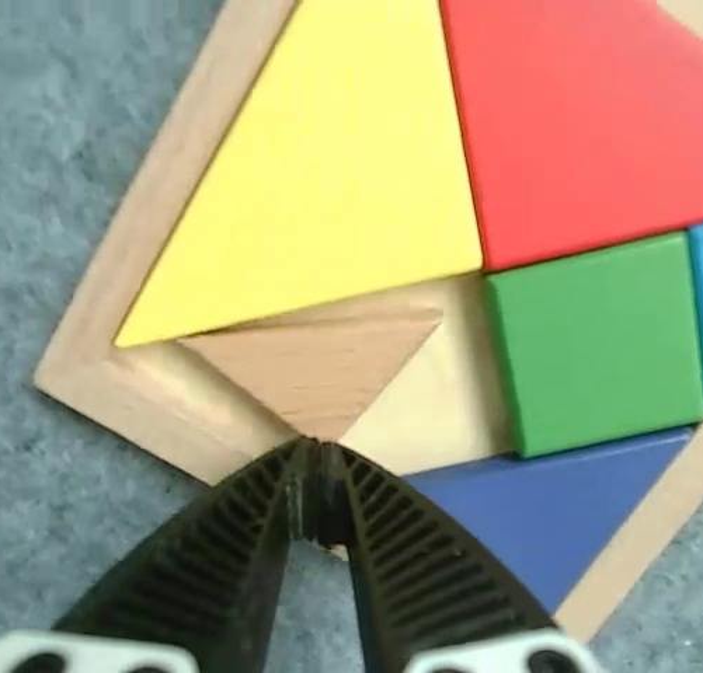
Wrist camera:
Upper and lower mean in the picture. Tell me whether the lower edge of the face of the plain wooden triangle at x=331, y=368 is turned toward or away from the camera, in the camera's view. Away from the camera
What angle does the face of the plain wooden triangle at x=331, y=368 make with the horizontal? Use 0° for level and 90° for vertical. 4°
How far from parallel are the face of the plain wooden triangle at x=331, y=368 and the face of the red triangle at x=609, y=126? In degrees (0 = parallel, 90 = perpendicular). 4°
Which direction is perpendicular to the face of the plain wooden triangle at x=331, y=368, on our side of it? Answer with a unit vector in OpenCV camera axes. [0.02, 0.17, -0.99]
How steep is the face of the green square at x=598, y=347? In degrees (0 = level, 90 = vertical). 1°
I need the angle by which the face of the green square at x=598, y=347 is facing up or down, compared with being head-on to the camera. 15° down
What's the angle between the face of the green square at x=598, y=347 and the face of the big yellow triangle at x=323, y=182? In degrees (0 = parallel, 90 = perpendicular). 1°
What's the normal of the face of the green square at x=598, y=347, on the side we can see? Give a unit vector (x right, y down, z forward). [-0.02, 0.24, -0.97]
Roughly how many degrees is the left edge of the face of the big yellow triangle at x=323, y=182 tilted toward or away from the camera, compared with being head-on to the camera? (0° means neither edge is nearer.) 4° away from the camera
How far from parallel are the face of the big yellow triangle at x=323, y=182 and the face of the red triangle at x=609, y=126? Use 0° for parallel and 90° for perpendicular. 2°
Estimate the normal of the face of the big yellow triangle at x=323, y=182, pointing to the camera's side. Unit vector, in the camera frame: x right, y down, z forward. [-0.03, 0.24, -0.97]
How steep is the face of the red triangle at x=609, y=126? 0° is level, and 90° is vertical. 0°
